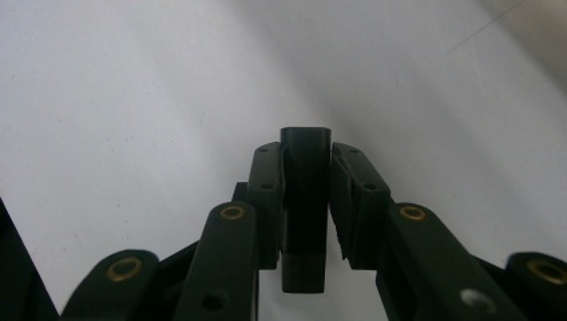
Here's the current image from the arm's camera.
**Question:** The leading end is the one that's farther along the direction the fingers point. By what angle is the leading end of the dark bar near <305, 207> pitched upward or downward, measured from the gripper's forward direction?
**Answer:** 74° up

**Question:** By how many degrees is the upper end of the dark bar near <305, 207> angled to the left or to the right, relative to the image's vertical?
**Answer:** 2° right

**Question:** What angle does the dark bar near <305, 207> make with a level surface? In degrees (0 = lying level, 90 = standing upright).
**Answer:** 13°

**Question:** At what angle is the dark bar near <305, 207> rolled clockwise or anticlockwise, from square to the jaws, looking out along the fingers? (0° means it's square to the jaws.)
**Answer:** 2° clockwise

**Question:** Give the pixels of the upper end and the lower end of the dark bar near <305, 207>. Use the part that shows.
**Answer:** <308, 128> and <302, 293>

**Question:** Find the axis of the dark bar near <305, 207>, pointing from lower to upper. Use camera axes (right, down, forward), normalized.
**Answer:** [0.03, -1.00, -0.04]

